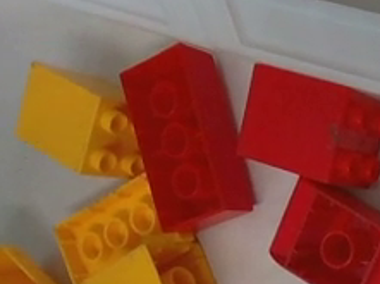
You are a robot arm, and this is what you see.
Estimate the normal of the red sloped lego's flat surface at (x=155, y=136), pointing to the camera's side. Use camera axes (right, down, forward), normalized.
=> (-0.61, -0.10, -0.78)
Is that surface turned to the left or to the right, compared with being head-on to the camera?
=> Left.
